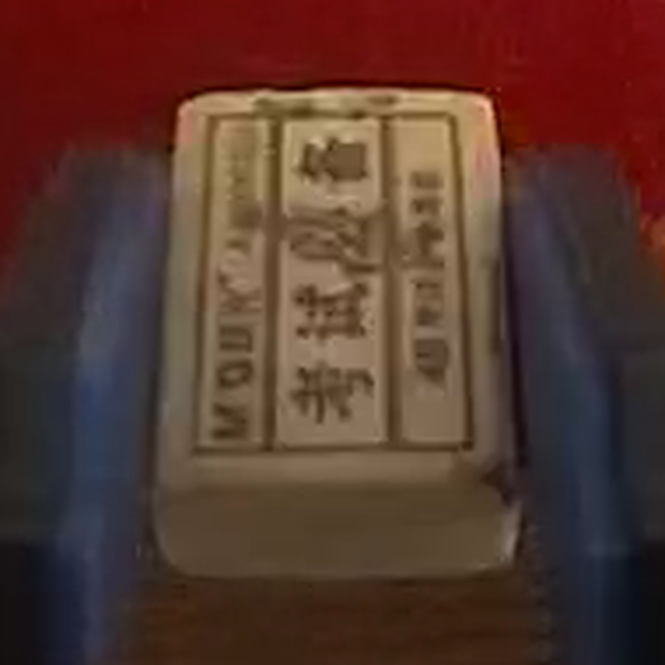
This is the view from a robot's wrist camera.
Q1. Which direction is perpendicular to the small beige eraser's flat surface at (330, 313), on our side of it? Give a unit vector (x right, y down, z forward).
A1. [-0.08, -0.55, -0.83]

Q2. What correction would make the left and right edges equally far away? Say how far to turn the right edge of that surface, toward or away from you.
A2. Turn it 5 degrees away from me

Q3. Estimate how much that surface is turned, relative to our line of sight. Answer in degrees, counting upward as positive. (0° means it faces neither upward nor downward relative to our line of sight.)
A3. 34

